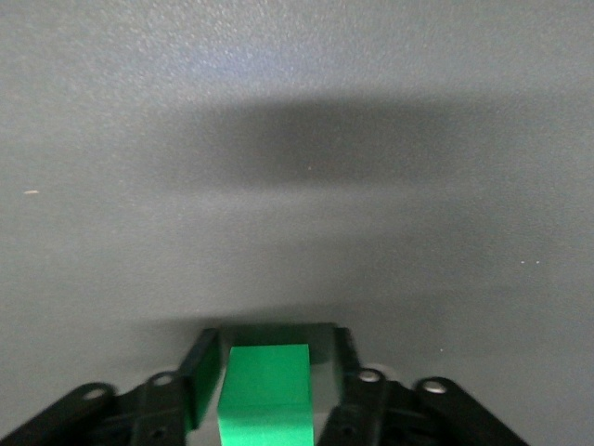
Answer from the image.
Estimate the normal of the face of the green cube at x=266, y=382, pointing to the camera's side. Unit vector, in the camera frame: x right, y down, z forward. x=-0.02, y=-0.93, z=-0.36
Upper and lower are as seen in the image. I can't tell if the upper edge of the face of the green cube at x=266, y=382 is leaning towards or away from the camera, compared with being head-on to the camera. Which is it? away from the camera
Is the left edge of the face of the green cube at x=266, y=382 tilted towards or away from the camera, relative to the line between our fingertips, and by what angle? 0°
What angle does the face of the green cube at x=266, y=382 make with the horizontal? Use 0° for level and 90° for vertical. 87°
